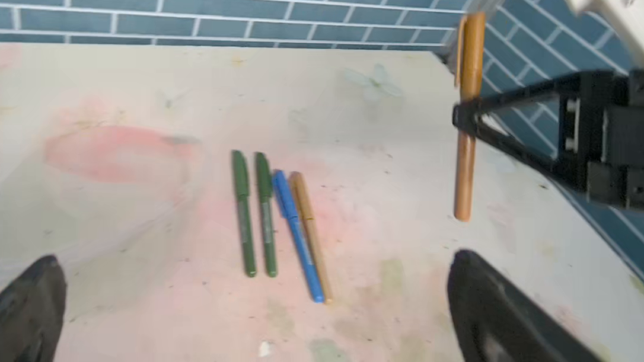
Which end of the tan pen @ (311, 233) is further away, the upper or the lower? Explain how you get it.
Ends: upper (294, 171); lower (330, 302)
Axis, lower to upper (right, down, forward): x=-0.28, y=-0.83, z=0.47
Result: The upper end.
